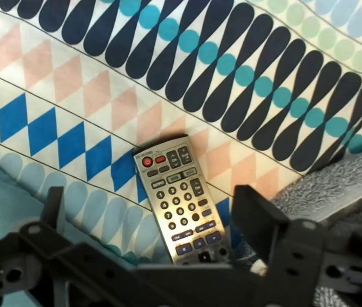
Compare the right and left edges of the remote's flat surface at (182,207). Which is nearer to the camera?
The left edge
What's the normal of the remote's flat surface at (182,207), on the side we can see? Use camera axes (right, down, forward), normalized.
x=0.32, y=0.02, z=-0.95
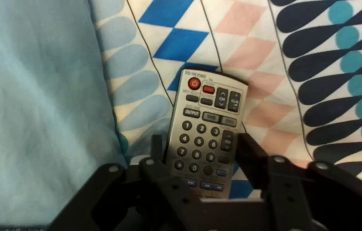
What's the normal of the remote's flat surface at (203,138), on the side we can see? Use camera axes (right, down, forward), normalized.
x=0.25, y=0.06, z=-0.97
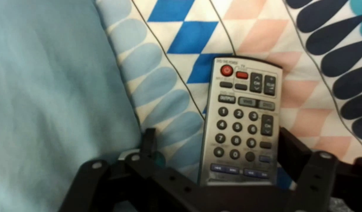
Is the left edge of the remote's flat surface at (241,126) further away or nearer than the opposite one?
Nearer
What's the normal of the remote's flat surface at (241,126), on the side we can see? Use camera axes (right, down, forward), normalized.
x=0.12, y=-0.13, z=-0.98
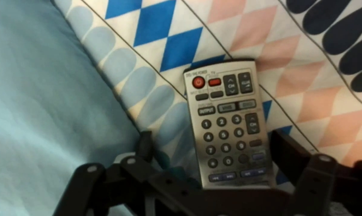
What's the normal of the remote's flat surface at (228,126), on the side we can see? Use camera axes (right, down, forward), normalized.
x=0.00, y=0.07, z=-1.00
